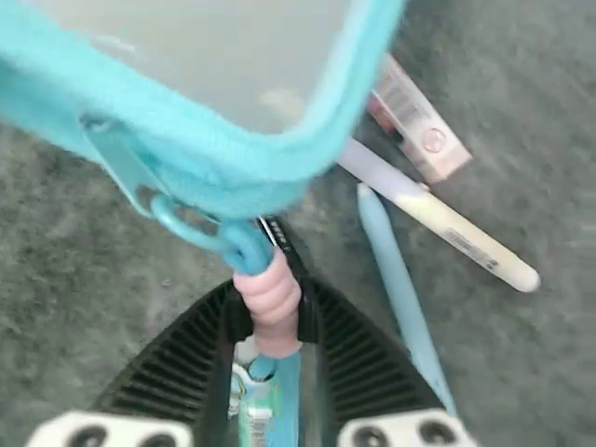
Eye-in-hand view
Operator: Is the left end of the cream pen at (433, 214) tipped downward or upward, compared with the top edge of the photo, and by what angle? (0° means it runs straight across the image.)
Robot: Up by 36 degrees.
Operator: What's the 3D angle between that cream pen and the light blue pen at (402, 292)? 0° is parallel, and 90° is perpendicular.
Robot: 35 degrees.
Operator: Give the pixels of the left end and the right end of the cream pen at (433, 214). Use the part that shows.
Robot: (342, 149) and (536, 288)
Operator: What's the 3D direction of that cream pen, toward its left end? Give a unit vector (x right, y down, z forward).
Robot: x=-0.81, y=-0.58, z=-0.02
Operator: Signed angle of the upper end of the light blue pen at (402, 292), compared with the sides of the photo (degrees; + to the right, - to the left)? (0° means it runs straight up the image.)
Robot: -20
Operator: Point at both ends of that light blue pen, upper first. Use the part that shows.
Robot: (361, 182) and (448, 417)
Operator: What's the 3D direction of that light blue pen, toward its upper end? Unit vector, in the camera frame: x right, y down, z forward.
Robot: x=-0.34, y=-0.94, z=0.05
